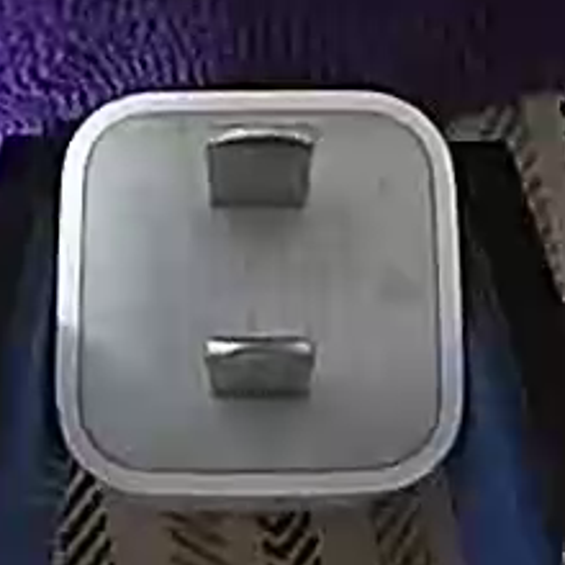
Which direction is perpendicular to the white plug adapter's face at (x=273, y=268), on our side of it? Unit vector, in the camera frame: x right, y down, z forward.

x=0.13, y=-0.03, z=-0.99

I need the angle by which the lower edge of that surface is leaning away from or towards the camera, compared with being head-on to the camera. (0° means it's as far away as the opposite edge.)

2° towards.

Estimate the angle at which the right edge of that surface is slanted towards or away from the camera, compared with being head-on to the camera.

7° away.

